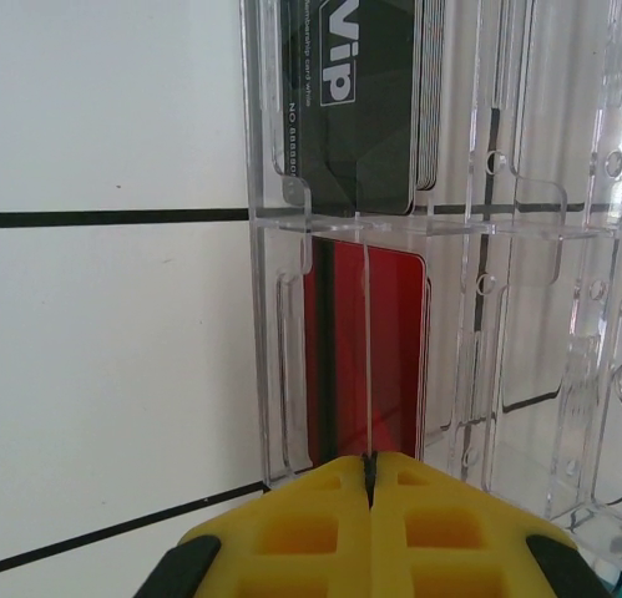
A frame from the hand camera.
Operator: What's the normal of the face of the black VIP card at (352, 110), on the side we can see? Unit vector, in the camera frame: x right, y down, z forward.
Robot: (-0.79, 0.17, -0.58)
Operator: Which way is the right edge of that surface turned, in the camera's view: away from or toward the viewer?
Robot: toward
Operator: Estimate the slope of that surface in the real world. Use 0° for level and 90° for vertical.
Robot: 78°
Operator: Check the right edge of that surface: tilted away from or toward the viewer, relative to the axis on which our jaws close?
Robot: toward
